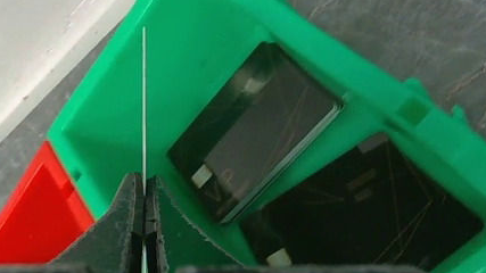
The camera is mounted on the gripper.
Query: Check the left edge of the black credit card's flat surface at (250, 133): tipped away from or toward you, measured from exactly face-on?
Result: away from me
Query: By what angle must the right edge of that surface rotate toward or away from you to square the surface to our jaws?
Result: turn it 40° away from me
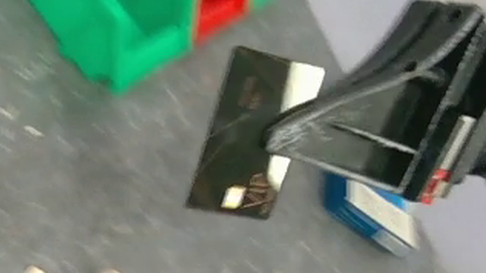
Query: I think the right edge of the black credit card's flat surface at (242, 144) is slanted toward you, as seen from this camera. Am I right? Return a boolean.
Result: false
